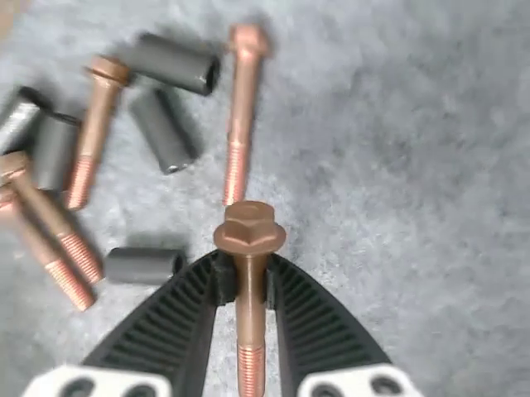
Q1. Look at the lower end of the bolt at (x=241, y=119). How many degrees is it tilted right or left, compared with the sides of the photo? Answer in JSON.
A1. {"direction": "left", "degrees": 6}

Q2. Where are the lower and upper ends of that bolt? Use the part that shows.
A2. (x=232, y=205) and (x=251, y=24)

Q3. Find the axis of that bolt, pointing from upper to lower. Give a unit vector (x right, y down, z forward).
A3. x=-0.12, y=0.95, z=0.28

